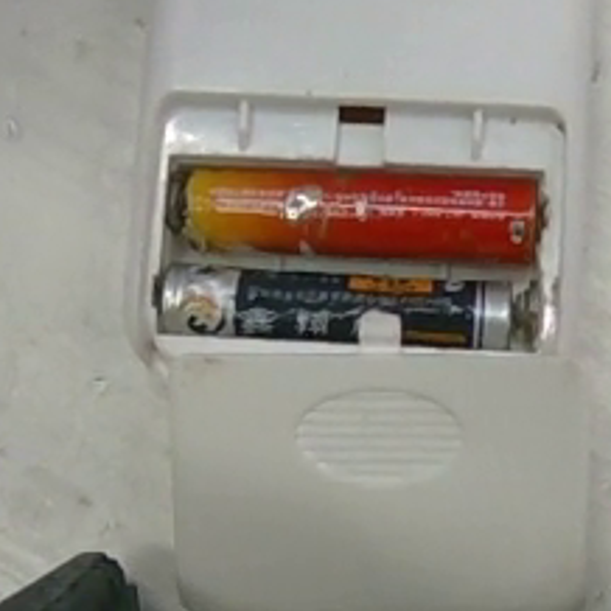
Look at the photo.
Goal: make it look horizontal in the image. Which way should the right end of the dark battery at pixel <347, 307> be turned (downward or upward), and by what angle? Turn it 3° upward
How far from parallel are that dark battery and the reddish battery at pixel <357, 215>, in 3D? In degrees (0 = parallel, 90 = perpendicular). 0°
